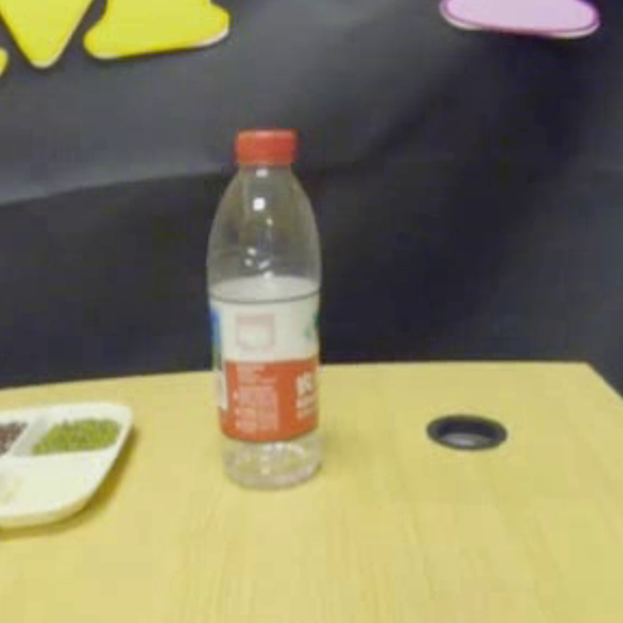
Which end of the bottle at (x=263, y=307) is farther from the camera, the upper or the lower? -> lower
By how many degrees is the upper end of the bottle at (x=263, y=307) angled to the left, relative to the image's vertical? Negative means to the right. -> 2
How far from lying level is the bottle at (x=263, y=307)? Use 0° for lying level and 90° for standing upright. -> 85 degrees
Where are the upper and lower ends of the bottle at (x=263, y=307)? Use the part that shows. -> (x=263, y=130) and (x=275, y=487)
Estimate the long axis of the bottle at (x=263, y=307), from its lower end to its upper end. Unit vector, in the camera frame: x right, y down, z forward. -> [-0.03, -0.98, -0.17]
